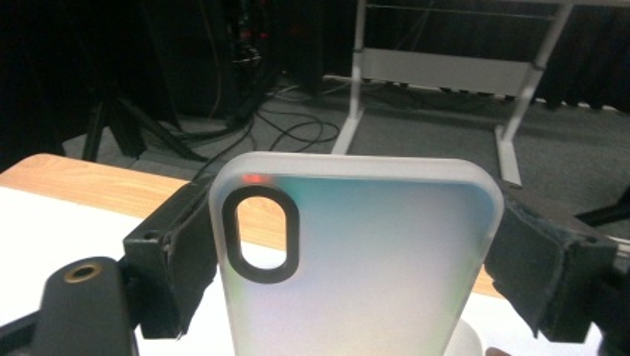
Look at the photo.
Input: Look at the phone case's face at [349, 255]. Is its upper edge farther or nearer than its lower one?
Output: nearer
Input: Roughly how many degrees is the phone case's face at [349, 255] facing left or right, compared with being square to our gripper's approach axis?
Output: 0°
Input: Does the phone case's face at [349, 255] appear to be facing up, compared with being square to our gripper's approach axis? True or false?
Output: false
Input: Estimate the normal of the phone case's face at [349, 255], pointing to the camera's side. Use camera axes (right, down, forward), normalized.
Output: [0.00, 0.44, -0.90]
